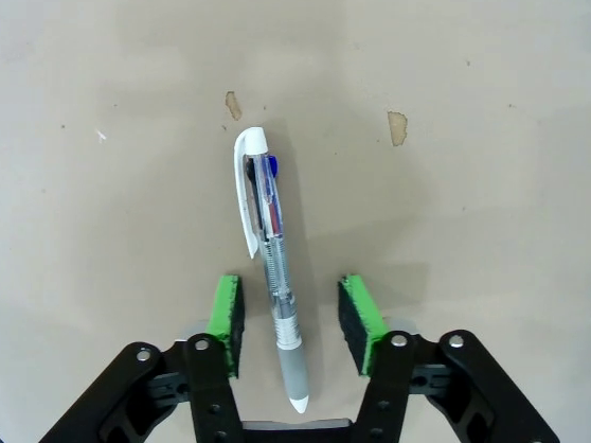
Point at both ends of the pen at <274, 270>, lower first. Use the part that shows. <305, 412> and <244, 129>
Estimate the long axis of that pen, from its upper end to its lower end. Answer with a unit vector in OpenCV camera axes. [0.16, 0.91, 0.37]
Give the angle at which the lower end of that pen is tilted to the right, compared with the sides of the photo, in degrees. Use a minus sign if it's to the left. 12
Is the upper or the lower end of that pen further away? The lower end
